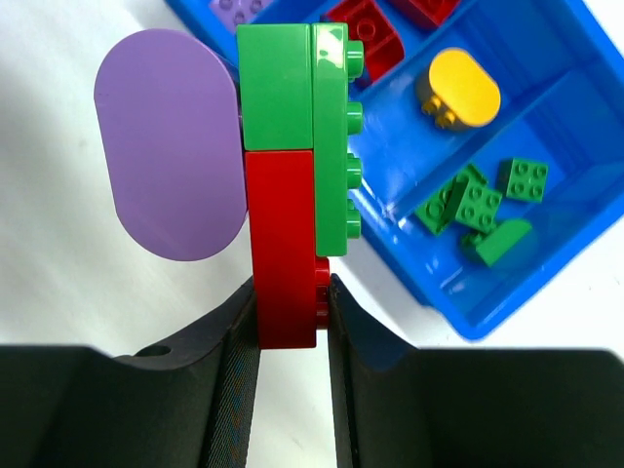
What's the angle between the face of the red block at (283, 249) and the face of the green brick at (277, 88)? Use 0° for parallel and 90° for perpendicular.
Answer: 1°
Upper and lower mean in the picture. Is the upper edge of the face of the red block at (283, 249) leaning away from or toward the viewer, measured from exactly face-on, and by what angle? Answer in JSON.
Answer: {"direction": "toward", "degrees": 19}
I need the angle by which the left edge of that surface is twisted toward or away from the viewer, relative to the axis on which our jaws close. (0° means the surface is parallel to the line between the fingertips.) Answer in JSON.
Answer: {"direction": "toward", "degrees": 1}
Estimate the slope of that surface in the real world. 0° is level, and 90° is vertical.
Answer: 14°
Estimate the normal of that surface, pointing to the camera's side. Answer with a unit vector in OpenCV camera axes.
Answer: (0.01, 0.29, -0.96)
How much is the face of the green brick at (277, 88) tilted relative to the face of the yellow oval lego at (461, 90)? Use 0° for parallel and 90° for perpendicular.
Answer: 14°
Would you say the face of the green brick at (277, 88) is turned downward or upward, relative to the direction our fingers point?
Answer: up
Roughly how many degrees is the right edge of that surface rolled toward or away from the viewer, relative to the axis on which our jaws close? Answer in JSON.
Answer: {"direction": "away", "degrees": 1}
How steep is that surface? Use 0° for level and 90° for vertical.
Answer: 14°
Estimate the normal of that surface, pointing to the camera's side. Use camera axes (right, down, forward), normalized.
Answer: (0.02, 0.28, -0.96)
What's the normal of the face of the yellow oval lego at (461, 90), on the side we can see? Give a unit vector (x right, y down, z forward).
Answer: (0.05, 0.05, -1.00)
